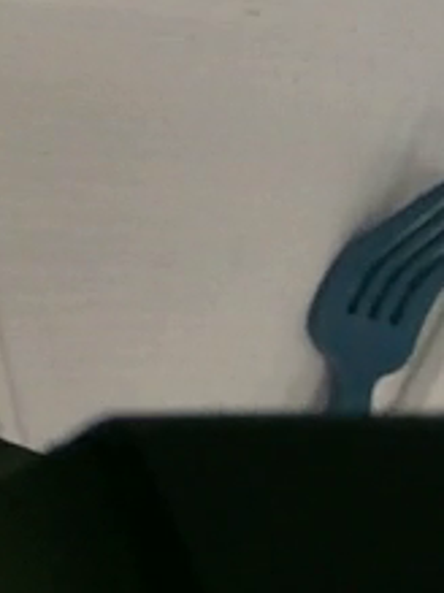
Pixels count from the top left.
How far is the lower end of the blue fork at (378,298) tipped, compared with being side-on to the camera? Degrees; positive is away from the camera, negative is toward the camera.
11

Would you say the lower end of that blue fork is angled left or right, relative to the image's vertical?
Left

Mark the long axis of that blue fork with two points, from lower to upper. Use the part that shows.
(331,412) and (427,181)

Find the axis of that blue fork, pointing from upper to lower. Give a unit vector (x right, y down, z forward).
x=-0.33, y=0.92, z=0.22

